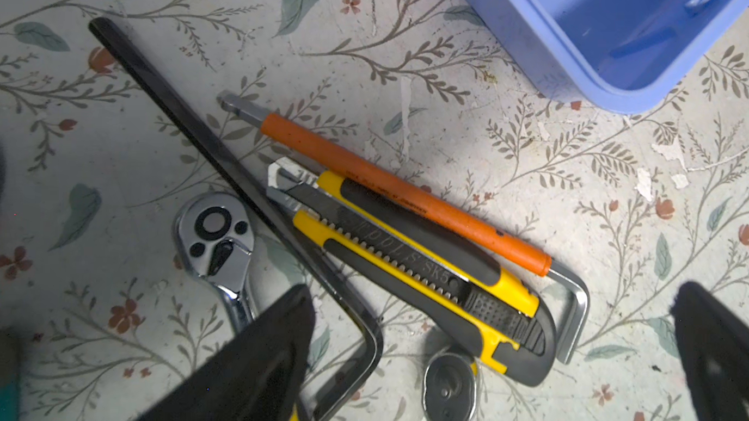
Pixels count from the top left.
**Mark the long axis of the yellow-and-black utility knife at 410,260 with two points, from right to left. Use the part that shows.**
555,356 and 269,166

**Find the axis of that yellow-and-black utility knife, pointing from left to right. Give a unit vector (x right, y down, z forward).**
[0.83, 0.54, -0.09]

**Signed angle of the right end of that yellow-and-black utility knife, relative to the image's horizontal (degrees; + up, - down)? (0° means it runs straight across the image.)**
-33

